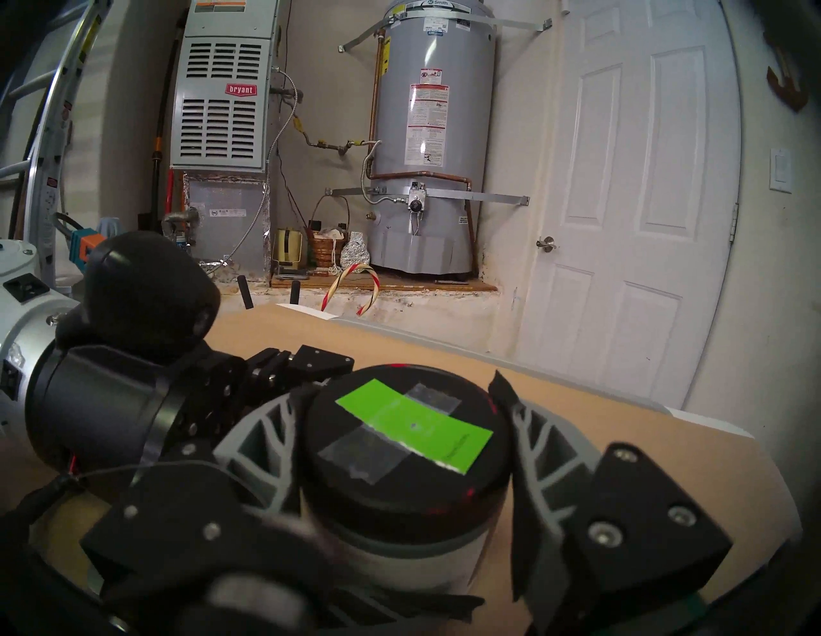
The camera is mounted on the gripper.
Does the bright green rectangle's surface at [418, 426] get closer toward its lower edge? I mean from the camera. yes
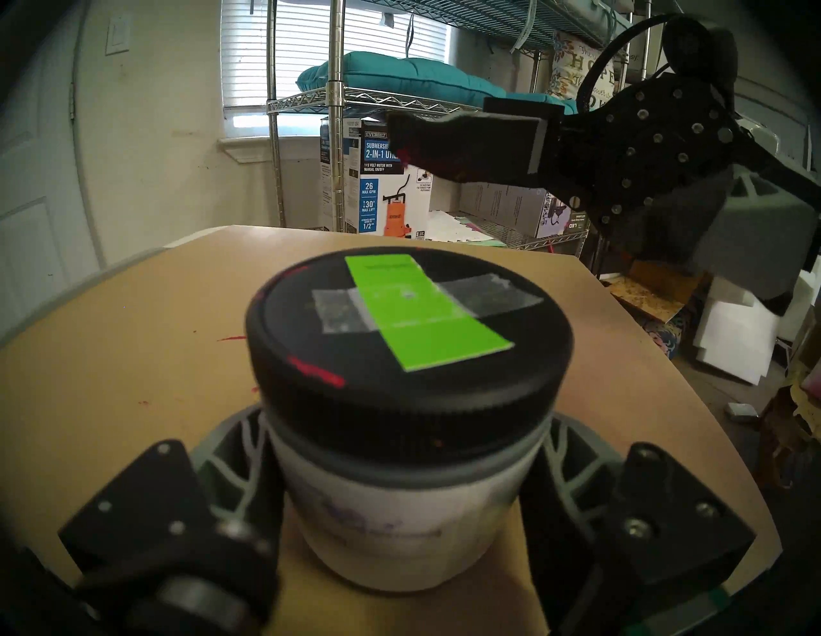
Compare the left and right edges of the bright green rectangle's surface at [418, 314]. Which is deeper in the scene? the right edge
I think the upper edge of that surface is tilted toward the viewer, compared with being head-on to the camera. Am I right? no
